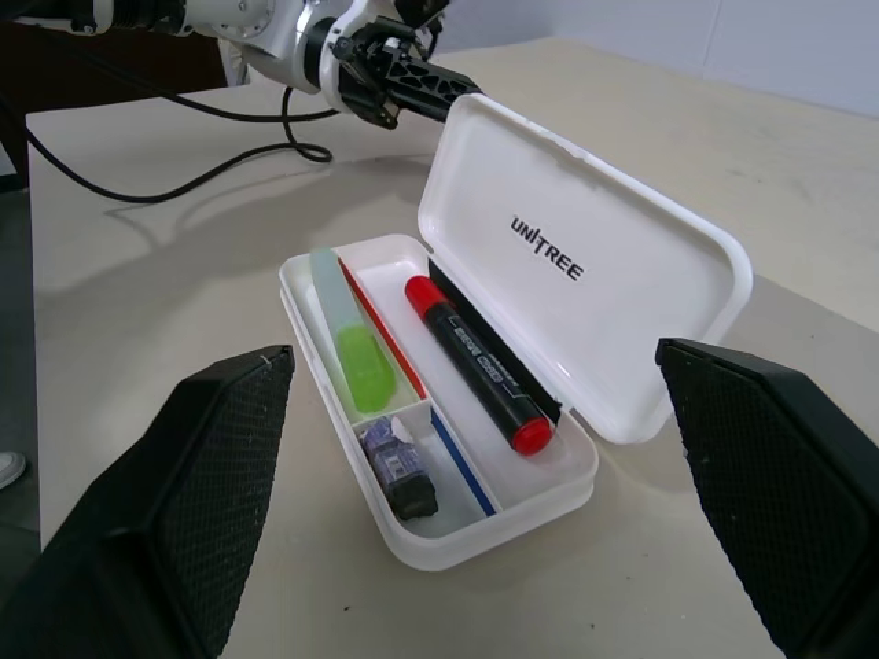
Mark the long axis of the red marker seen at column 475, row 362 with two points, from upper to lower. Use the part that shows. column 412, row 278 and column 541, row 449
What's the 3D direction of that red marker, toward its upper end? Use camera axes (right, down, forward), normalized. (-0.42, -0.58, 0.70)
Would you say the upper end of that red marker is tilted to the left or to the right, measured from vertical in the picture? to the left
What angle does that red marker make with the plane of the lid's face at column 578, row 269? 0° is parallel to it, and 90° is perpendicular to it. 1 degree
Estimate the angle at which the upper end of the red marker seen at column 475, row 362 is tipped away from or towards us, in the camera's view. 41 degrees away from us
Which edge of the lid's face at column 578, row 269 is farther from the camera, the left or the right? the left edge
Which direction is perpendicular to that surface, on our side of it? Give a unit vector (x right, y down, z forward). (-0.84, -0.01, -0.55)
